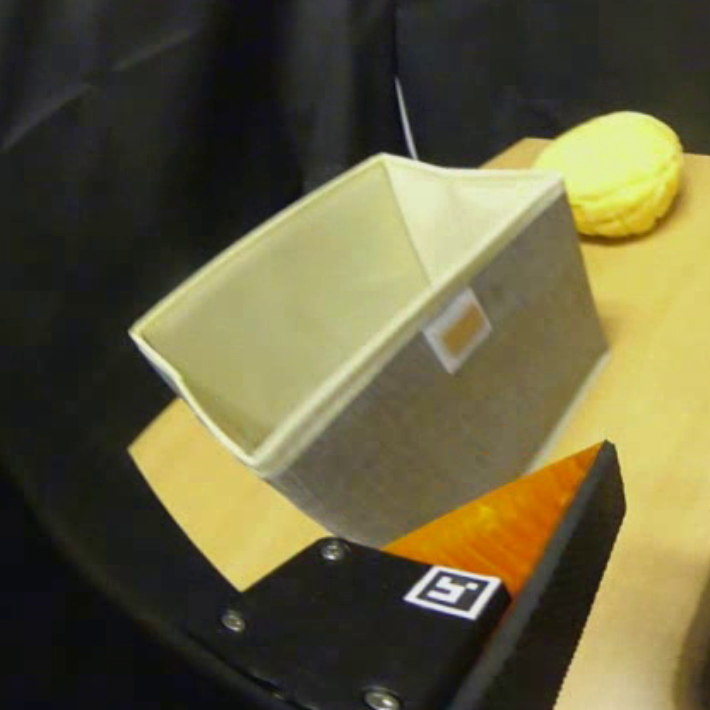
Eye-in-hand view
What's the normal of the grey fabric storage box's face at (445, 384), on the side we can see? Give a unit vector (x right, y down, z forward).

[0.59, 0.30, -0.75]

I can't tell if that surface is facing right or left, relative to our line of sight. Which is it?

right

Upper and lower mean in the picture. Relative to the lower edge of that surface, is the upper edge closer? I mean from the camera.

yep

